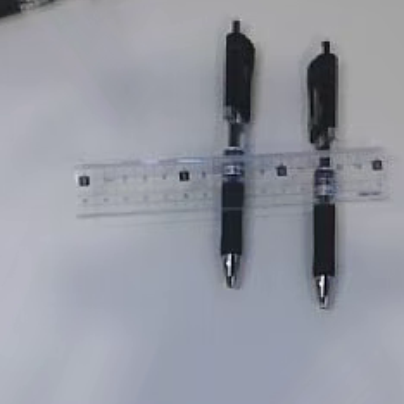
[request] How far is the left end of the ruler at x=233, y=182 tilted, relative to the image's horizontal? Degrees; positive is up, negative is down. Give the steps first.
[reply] Ends: left x=76, y=191; right x=388, y=173
Result: -3
